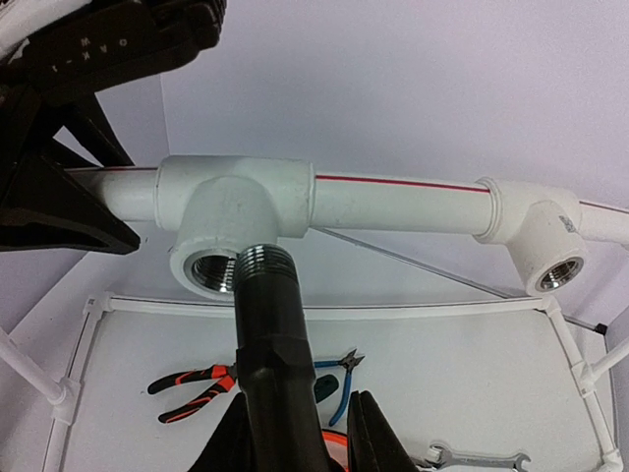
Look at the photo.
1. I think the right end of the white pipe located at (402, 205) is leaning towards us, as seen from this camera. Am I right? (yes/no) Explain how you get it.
Ends: right (491, 213); left (312, 200)
Axis, left to right (right, down, forward): (0.99, 0.04, 0.11)
Result: no
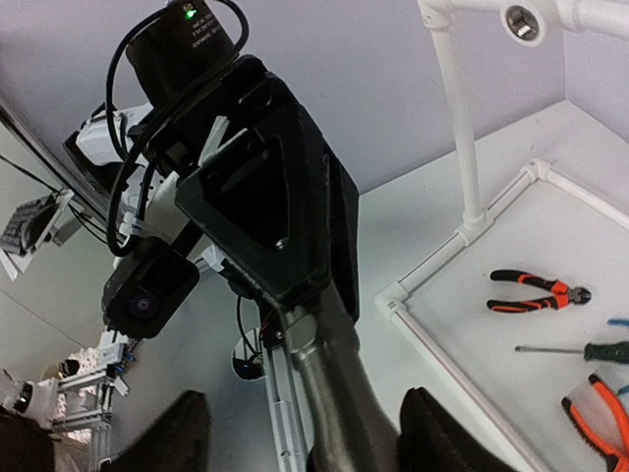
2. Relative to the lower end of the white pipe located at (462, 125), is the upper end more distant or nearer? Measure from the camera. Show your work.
Ends: upper (441, 28); lower (474, 223)
Axis, lower to upper (right, down, forward): (-0.40, -0.60, -0.69)
Result: nearer
